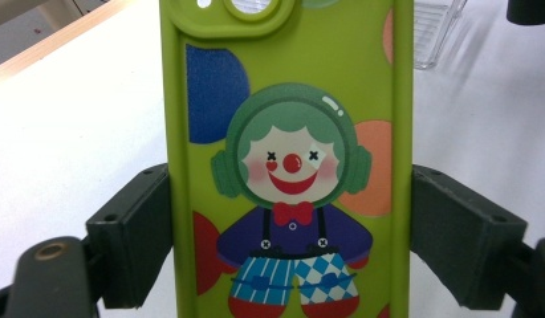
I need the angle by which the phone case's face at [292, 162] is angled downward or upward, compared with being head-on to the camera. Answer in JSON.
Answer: {"direction": "down", "degrees": 6}
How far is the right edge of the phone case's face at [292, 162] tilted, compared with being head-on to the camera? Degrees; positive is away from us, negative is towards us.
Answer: 5
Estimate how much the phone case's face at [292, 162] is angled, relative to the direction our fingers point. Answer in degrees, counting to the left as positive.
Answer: 1
